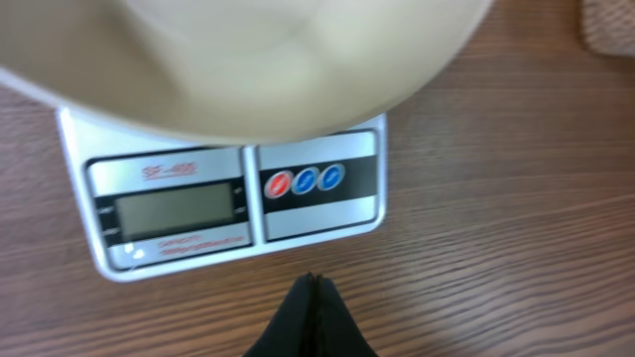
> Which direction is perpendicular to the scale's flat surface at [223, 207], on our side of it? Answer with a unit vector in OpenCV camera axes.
x=0.31, y=0.24, z=-0.92
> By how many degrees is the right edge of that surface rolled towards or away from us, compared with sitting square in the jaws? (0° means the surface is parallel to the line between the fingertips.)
away by 18 deg
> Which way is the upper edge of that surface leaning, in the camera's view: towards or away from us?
towards
